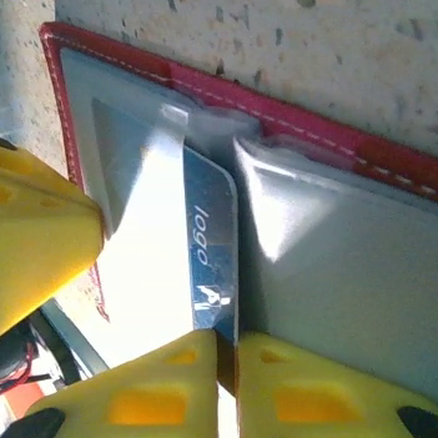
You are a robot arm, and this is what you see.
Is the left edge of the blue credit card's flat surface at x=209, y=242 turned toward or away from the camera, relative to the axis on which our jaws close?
away
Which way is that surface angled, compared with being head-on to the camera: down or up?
down
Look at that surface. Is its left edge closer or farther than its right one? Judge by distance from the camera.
farther
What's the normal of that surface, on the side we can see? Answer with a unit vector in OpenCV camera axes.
[-0.79, 0.32, -0.53]
